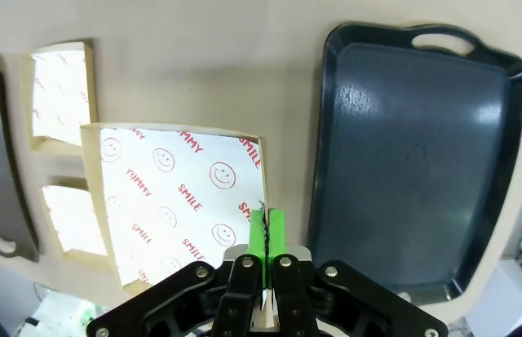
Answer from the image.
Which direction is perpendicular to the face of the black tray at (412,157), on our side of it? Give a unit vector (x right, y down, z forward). [-0.07, 0.38, -0.92]
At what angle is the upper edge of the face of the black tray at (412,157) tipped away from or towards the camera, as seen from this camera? Towards by 22°.
